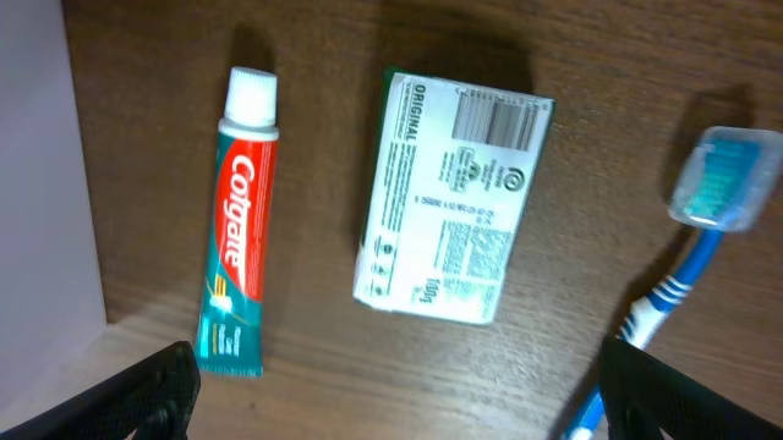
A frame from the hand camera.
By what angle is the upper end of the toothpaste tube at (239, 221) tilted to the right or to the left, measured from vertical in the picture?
6 degrees right.
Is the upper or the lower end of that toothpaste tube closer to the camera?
Upper.
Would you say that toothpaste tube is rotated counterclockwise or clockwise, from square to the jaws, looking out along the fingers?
CW.
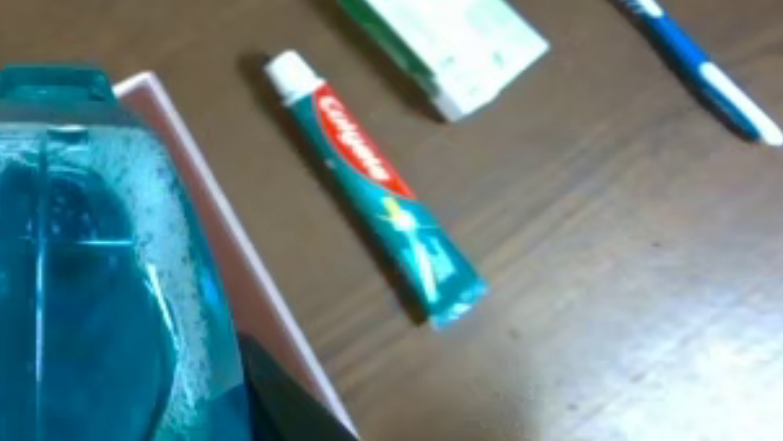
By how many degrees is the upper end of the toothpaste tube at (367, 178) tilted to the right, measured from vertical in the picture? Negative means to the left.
-36
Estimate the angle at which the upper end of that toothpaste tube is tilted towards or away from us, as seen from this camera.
6 degrees towards.
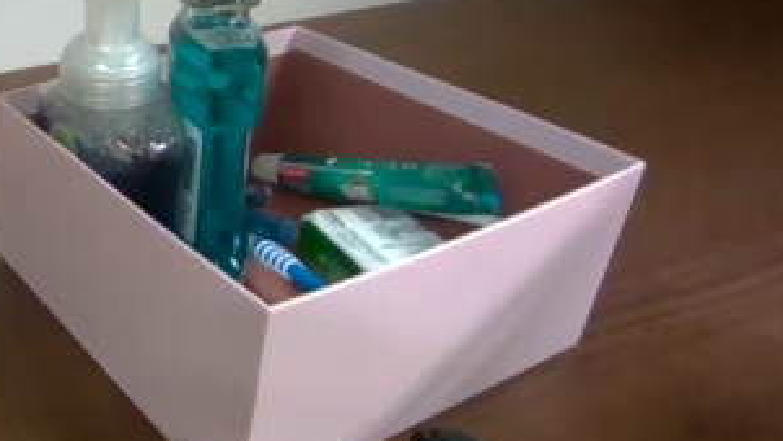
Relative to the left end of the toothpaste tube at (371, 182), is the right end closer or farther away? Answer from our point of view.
Closer.
